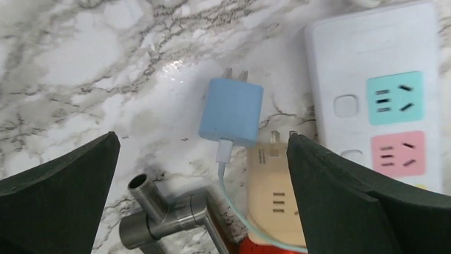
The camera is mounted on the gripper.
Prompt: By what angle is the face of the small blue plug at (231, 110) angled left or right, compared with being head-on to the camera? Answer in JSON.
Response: {"direction": "right", "degrees": 3}

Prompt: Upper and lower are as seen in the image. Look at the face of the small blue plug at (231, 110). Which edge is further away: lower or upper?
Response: the upper edge

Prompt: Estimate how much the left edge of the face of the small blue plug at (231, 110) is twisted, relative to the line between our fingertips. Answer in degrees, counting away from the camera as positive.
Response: 0

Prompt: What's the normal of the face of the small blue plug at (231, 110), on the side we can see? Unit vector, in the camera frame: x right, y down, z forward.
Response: x=0.03, y=-0.20, z=-0.98

